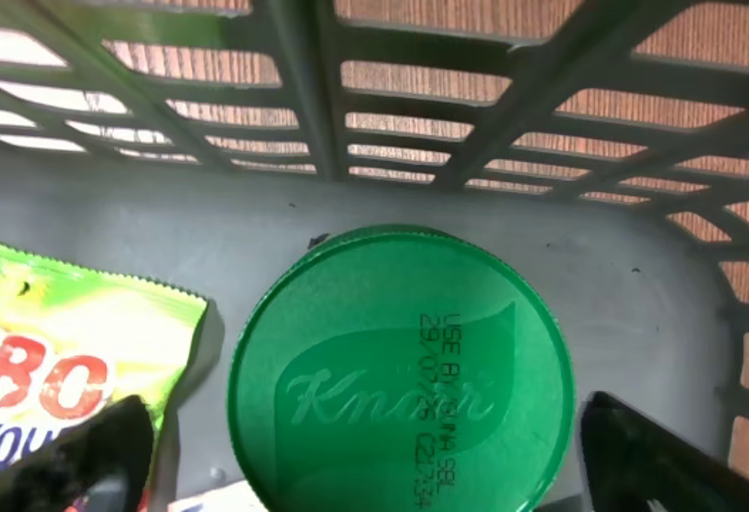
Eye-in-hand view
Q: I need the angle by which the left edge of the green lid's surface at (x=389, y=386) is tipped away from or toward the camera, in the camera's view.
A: Toward the camera by 2°.
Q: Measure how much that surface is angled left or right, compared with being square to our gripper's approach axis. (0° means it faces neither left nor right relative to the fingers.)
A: 0°.
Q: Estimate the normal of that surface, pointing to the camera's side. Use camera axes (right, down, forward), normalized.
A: x=0.00, y=0.04, z=-1.00
